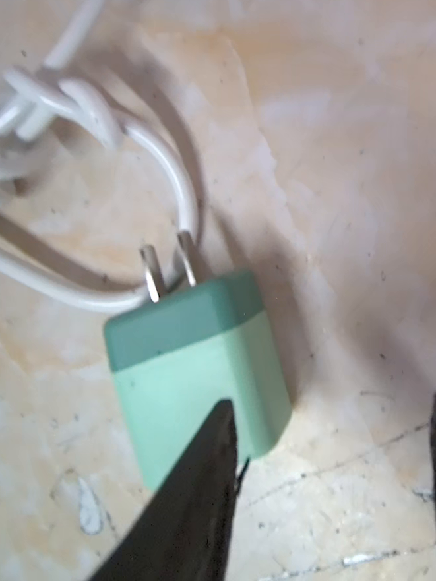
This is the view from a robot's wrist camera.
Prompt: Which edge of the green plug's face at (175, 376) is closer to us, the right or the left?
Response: the right edge

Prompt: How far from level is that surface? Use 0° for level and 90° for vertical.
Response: 3 degrees

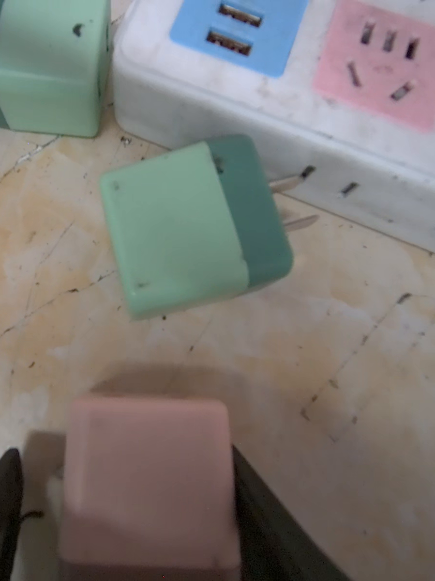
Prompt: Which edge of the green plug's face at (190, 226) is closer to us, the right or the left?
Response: the left edge

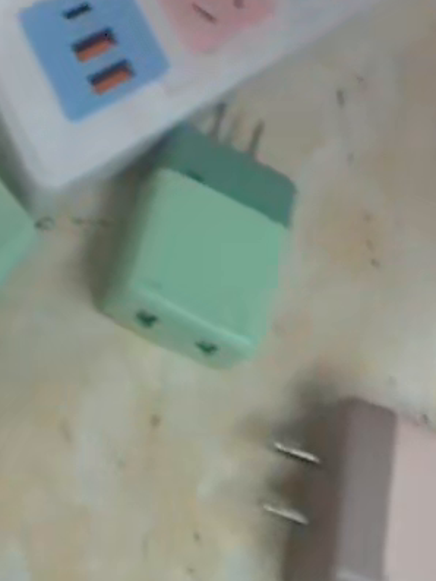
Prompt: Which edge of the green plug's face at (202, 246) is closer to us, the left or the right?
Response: the left edge

